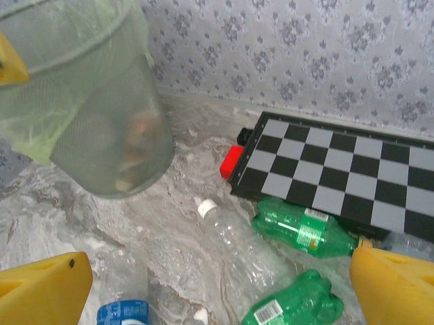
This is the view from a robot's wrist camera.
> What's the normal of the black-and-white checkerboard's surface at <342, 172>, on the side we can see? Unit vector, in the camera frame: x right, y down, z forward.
x=-0.17, y=-0.61, z=-0.78
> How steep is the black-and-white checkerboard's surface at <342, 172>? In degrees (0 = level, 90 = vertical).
0°
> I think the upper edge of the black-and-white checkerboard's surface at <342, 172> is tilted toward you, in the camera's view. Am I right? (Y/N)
N
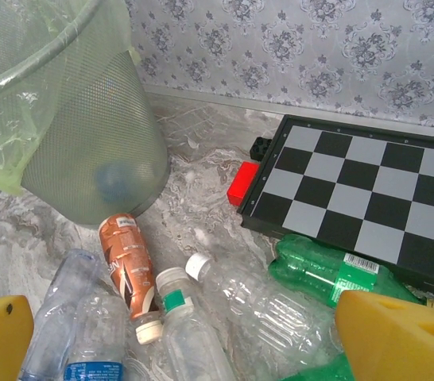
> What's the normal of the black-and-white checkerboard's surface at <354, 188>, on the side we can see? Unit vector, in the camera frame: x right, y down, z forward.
x=-0.20, y=-0.54, z=-0.82
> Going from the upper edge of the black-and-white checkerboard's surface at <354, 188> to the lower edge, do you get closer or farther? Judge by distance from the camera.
closer
